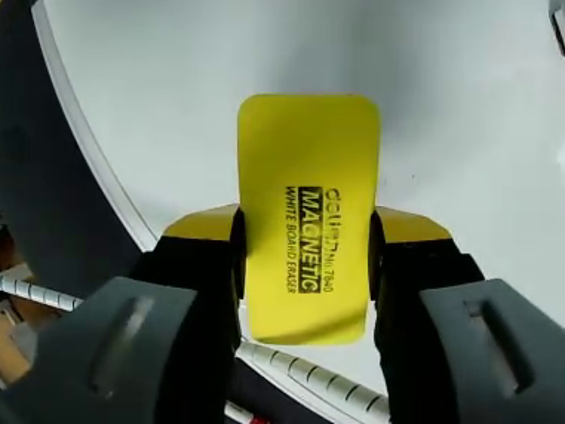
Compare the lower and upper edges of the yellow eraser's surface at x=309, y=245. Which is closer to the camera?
The upper edge
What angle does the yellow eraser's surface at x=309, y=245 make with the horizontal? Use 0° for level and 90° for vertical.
2°
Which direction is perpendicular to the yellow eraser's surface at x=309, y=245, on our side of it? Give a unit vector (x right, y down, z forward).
x=-0.06, y=0.30, z=-0.95
